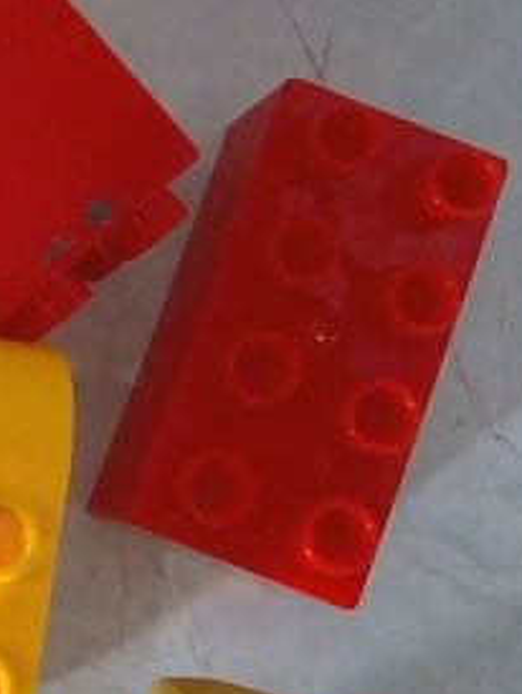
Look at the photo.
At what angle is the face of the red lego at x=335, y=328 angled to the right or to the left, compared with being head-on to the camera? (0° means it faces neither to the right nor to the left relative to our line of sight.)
25 degrees right.
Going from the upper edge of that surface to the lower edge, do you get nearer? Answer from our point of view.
Yep.
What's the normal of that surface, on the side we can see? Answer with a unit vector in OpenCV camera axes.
x=0.36, y=-0.13, z=-0.92
